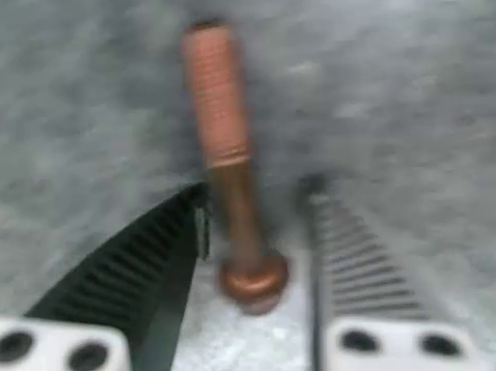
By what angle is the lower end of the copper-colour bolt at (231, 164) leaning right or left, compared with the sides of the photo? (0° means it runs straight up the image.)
right by 11 degrees

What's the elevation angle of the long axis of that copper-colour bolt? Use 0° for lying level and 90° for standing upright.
6 degrees

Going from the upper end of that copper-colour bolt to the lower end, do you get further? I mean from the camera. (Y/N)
Y

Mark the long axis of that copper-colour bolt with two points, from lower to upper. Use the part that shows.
(261, 313) and (204, 23)

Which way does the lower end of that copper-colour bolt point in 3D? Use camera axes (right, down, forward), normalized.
(0.15, 0.83, 0.53)

